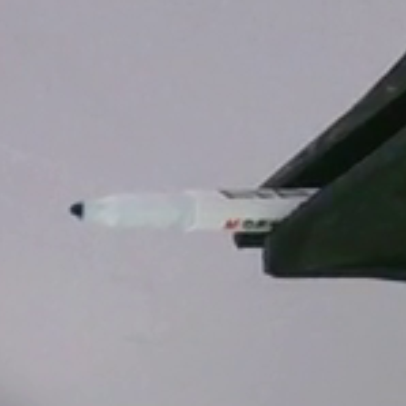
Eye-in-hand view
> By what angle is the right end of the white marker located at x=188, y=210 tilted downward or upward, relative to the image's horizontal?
upward by 1 degree
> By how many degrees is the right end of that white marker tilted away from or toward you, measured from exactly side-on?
away from me by 22 degrees
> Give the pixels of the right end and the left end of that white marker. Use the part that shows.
x=310, y=209 and x=72, y=212
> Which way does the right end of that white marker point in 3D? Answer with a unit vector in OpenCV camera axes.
x=0.92, y=0.03, z=0.39
